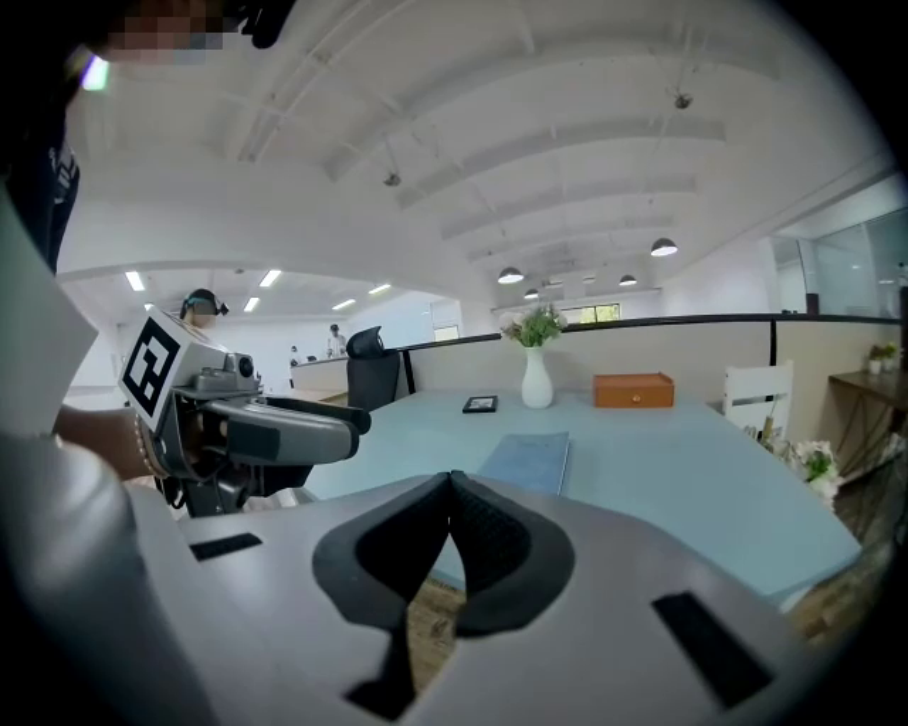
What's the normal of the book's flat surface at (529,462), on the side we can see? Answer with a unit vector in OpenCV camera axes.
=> (-0.22, -0.97, -0.09)
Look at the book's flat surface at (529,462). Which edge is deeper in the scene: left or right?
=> left
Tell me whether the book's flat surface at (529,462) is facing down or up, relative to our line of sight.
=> up
